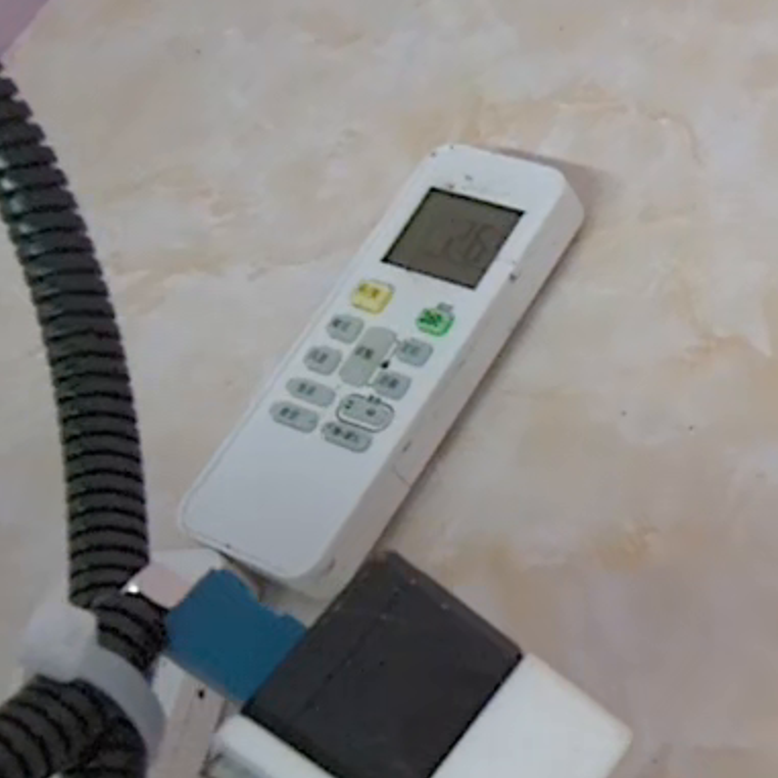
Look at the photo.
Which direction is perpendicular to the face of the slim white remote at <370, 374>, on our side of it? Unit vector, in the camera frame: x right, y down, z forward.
[-0.53, -0.55, -0.64]
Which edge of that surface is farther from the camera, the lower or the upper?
upper
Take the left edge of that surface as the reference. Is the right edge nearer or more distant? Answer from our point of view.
nearer
